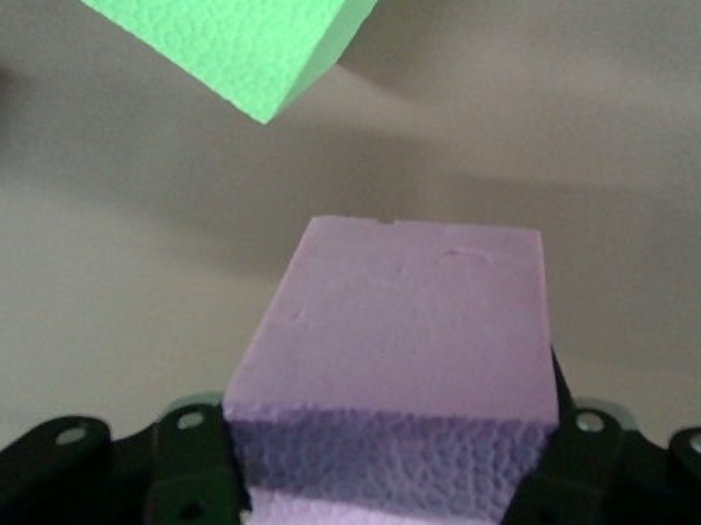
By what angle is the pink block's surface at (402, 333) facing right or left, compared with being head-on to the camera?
0°
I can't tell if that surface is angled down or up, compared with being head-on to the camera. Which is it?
up
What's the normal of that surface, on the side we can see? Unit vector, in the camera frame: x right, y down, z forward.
[-0.04, -0.83, -0.56]
